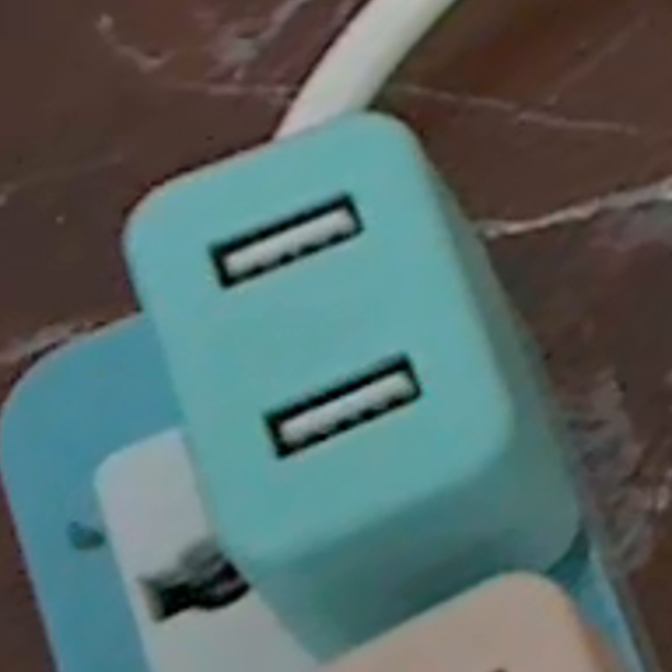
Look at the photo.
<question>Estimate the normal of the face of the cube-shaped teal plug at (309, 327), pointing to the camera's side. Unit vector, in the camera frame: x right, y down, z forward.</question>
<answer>[-0.27, -0.34, -0.90]</answer>
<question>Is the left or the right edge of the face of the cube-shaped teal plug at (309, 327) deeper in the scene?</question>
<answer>The left edge</answer>
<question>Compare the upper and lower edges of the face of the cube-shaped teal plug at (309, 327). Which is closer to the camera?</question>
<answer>The lower edge</answer>
